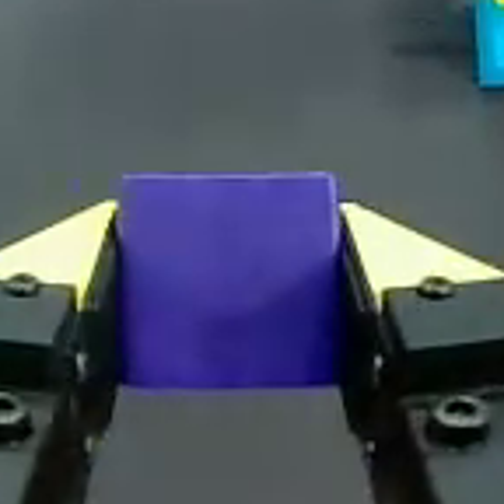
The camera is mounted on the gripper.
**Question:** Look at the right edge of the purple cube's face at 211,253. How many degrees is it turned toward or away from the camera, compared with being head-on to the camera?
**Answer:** 3 degrees toward the camera.

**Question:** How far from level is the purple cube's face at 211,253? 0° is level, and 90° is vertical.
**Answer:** 28 degrees.

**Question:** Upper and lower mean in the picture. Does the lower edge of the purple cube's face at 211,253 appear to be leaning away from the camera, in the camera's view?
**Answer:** No.

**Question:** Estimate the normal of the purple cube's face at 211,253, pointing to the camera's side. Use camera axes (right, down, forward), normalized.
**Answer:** x=-0.01, y=-0.44, z=-0.90

